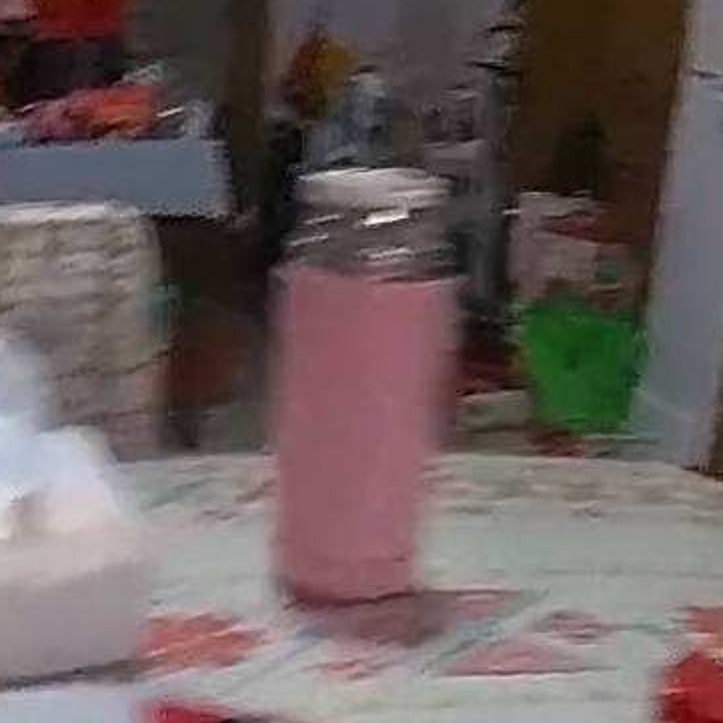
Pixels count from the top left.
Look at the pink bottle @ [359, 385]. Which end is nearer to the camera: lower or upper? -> Upper
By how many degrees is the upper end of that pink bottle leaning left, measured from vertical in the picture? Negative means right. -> -5
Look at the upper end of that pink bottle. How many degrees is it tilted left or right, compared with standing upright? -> 0 degrees
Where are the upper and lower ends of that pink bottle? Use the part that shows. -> [377, 169] and [342, 604]
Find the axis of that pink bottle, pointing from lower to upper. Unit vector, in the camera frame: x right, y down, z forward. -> (0.08, -0.98, -0.18)
